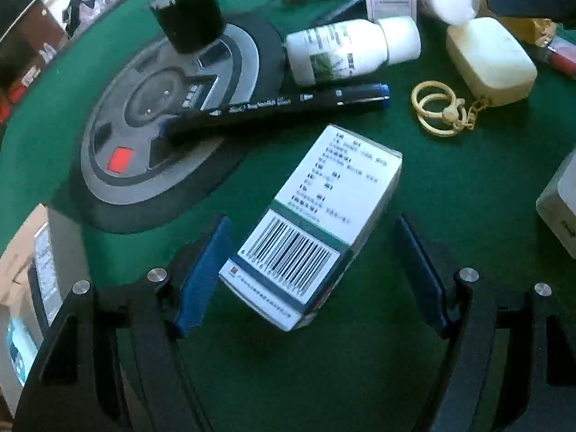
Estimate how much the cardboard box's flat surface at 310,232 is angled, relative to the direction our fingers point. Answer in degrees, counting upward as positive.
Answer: 43
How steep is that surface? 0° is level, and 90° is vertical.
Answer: 3 degrees.
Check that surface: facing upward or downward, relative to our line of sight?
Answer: Up.
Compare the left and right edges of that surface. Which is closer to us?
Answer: Right.
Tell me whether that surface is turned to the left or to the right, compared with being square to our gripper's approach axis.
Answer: Left.
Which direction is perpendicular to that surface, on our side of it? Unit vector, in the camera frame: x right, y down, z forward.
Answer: x=-0.27, y=-0.24, z=-0.93
